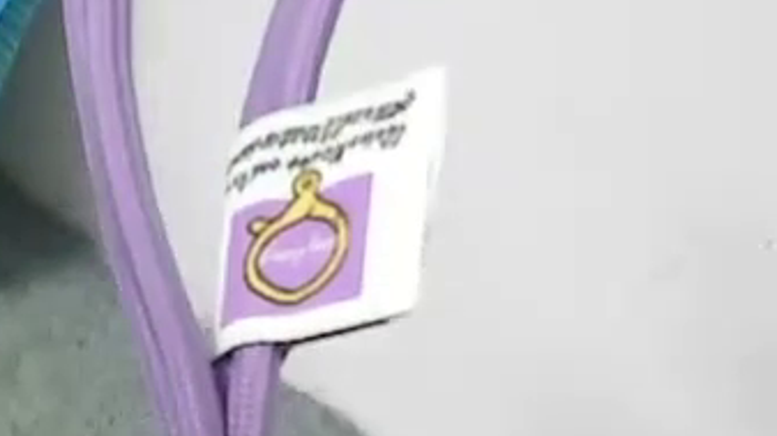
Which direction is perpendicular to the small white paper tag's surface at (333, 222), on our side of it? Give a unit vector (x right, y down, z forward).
x=-0.43, y=-0.31, z=-0.85

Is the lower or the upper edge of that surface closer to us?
lower

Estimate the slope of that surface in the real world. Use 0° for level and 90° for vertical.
52 deg

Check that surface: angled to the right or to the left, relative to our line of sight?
left

